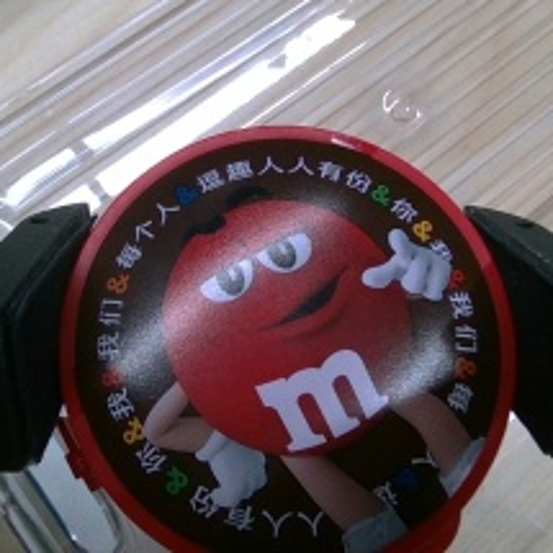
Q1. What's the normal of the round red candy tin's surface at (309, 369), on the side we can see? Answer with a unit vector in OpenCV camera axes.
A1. x=0.06, y=-0.16, z=-0.99

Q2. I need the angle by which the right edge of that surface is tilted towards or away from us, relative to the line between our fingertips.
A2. 0 degrees

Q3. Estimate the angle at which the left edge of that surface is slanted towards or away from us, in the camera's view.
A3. Towards us by 7 degrees

